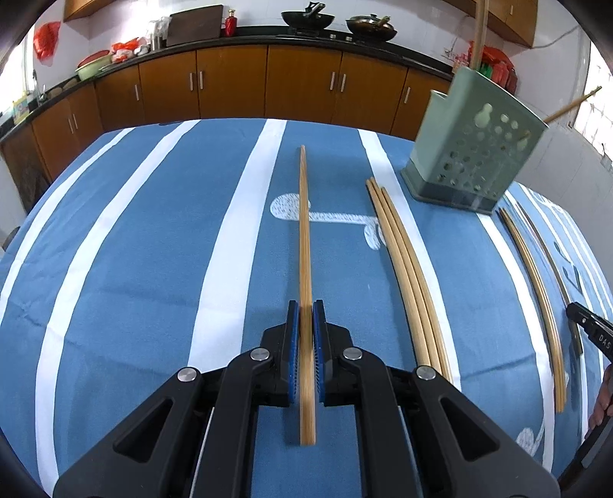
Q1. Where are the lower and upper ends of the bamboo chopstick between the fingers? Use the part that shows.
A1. (307, 446) and (303, 145)

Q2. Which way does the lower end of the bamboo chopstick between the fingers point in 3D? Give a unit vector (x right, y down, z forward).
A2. (0.02, 0.77, -0.64)

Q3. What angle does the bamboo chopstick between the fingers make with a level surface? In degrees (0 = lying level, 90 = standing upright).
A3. 0°.

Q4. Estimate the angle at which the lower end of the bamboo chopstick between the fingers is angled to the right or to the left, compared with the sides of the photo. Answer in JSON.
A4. {"direction": "right", "degrees": 1}

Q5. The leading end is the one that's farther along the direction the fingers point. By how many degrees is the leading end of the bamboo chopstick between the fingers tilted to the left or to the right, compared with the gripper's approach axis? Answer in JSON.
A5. {"direction": "left", "degrees": 1}

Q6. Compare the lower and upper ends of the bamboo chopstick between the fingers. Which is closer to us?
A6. Lower.

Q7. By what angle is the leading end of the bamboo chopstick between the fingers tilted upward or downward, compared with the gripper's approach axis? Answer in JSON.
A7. {"direction": "up", "degrees": 35}

